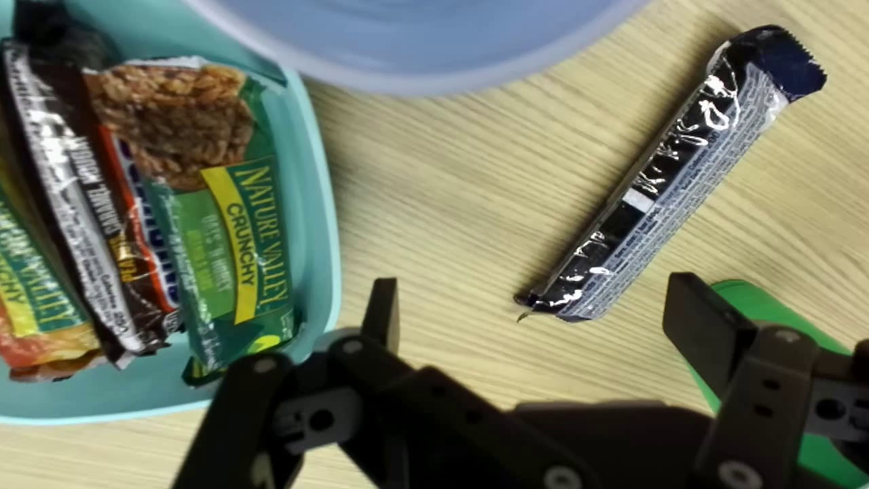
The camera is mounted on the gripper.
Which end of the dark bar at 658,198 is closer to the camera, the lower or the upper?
The upper end.
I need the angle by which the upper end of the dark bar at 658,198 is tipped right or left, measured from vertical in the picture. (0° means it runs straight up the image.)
40 degrees right.
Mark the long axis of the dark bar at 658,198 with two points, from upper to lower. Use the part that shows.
794,34 and 549,329
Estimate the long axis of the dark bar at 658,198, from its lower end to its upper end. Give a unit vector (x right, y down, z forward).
[0.47, -0.76, -0.44]
